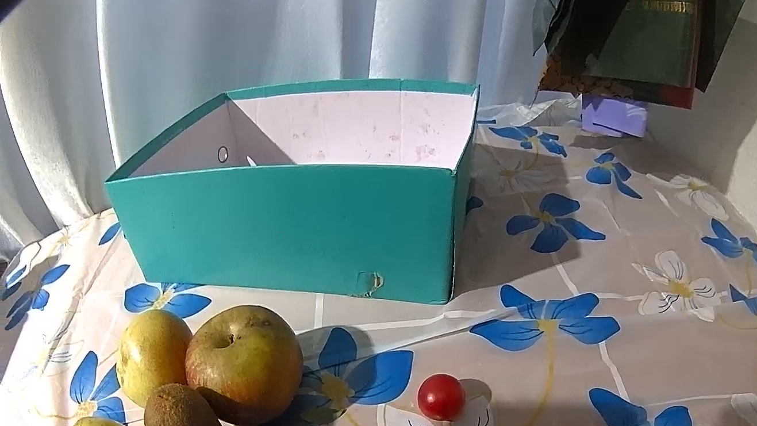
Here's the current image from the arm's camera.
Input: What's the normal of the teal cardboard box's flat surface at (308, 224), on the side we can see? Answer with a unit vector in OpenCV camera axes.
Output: (-0.23, 0.54, -0.81)
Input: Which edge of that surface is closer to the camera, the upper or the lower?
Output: upper
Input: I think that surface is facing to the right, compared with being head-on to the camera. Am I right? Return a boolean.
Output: false
